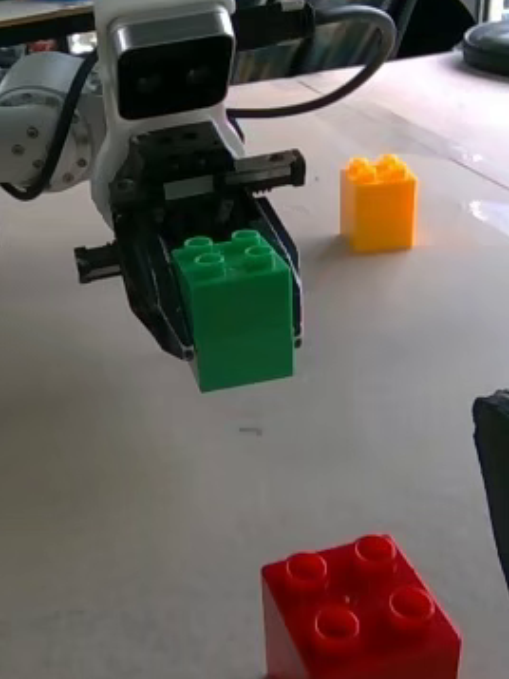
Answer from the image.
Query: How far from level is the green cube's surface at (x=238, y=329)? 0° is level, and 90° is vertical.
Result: 90 degrees
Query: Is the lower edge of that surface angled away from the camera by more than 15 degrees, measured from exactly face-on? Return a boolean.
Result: true
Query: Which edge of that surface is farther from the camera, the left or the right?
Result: right
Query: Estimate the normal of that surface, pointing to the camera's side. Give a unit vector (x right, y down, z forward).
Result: (0.21, 0.48, -0.85)
